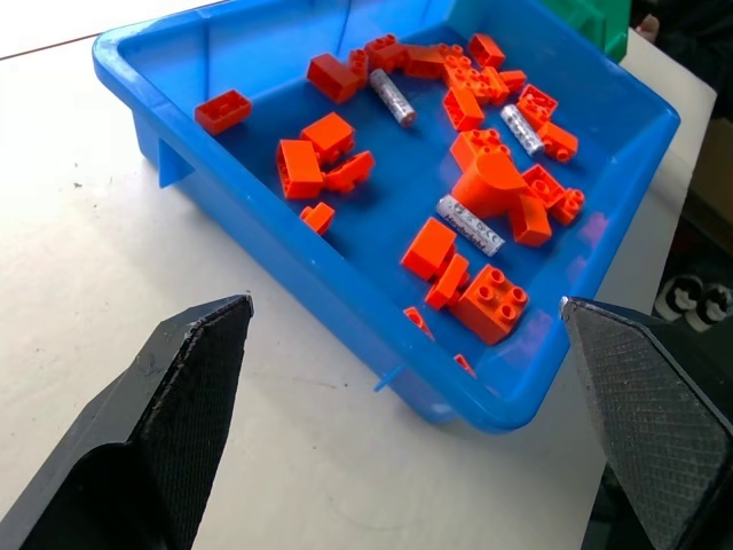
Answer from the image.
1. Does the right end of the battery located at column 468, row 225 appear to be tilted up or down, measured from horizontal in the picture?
down
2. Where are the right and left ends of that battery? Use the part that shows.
column 498, row 249 and column 439, row 201
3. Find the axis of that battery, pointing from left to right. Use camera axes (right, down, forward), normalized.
(0.76, 0.64, -0.07)
